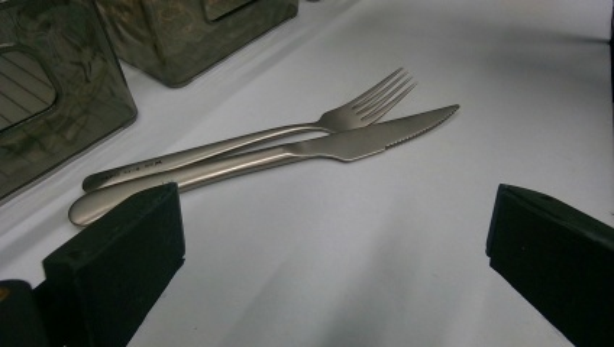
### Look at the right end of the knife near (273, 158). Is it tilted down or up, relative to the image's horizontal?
up

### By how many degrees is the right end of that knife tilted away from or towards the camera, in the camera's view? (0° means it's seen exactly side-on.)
away by 15 degrees

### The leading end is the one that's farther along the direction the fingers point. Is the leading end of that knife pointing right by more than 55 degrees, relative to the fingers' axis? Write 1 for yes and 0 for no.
1

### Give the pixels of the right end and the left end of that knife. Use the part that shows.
(461, 119) and (64, 201)

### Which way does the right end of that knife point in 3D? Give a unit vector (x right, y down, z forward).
x=0.94, y=-0.21, z=0.27

